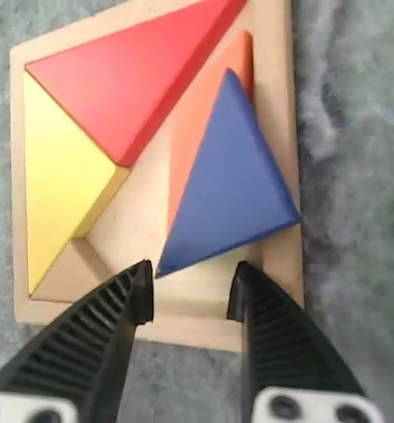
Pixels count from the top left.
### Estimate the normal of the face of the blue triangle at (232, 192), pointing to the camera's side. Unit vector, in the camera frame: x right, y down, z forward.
[-0.51, -0.07, -0.86]

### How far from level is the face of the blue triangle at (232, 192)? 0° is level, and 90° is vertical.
3°

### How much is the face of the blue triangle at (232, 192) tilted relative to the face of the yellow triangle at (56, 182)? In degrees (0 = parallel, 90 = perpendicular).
4°

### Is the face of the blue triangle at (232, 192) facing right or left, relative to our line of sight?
left

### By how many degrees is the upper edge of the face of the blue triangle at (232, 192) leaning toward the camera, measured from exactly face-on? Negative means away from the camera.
-7

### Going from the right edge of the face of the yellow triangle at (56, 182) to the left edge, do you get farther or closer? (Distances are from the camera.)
farther

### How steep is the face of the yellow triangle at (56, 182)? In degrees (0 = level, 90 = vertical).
2°

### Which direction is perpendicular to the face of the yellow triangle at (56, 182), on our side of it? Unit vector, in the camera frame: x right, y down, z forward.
[-0.50, 0.00, -0.86]

